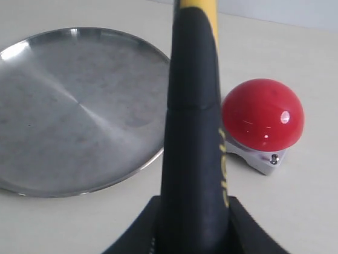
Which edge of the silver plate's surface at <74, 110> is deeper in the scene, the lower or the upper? The upper edge
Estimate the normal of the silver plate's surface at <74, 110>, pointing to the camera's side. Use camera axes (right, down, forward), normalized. [0.02, -0.60, -0.80]
